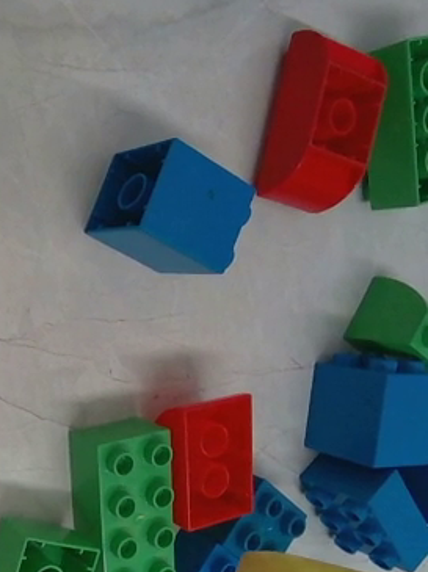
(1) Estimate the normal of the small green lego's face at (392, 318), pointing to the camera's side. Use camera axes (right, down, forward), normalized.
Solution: x=-0.55, y=-0.52, z=-0.66
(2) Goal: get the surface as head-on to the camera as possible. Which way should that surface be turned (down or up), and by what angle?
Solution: turn it 32 degrees down
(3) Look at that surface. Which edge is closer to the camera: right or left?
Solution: right
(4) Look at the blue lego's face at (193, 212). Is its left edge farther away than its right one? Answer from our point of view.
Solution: no
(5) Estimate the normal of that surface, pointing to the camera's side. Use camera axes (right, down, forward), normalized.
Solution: x=0.67, y=0.06, z=-0.74
